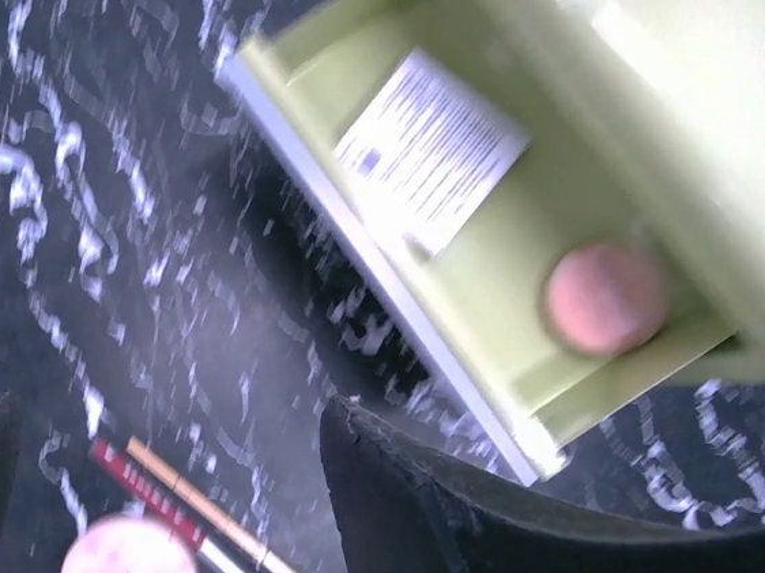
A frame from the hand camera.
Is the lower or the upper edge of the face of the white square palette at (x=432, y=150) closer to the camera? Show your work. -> Normal (right, down, forward): [0.27, -0.14, -0.95]
Result: Lower
